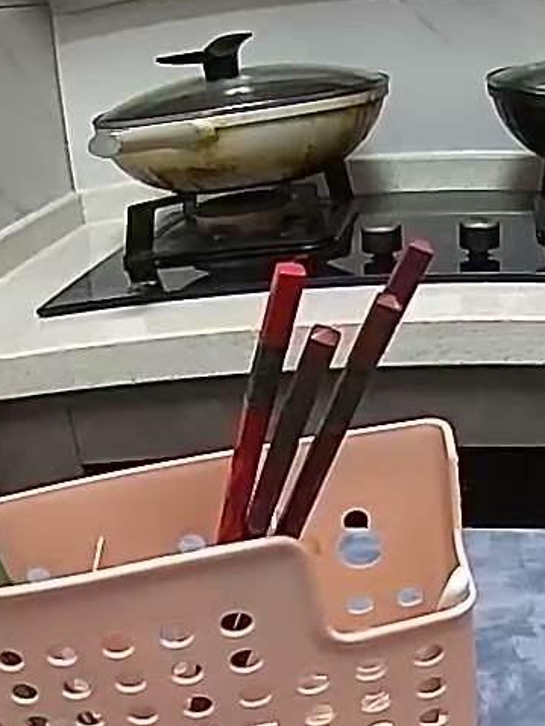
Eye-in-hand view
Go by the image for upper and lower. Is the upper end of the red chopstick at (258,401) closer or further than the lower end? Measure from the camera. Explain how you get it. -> Ends: upper (292,260); lower (228,544)
Axis, lower to upper (right, down, forward): (0.19, -0.86, -0.47)
Result: closer
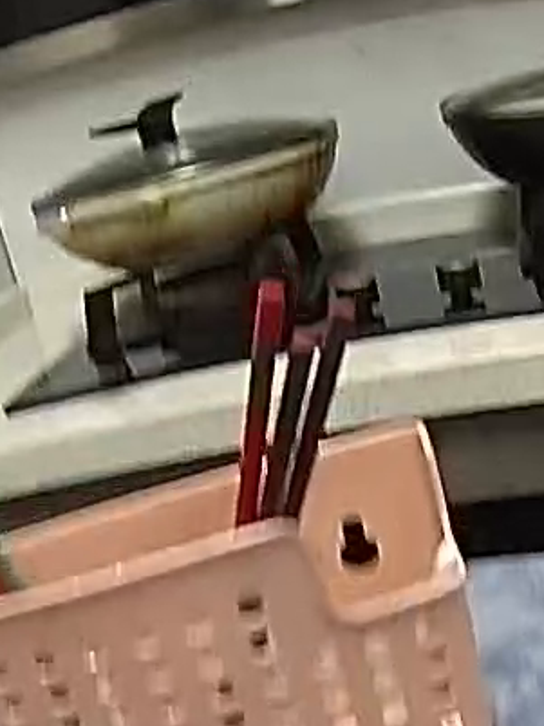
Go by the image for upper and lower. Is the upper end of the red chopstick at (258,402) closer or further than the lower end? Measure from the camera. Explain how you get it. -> Ends: upper (272,278); lower (245,527)
Axis, lower to upper (right, down, forward): (0.10, -0.92, -0.38)
Result: closer
